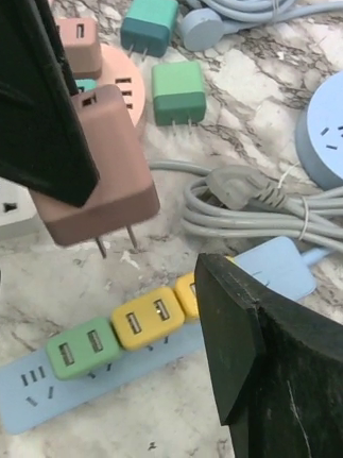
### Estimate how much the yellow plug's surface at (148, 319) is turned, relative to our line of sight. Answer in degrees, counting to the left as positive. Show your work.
Normal (right, down, forward): [0.04, -0.29, -0.96]
Result: 0

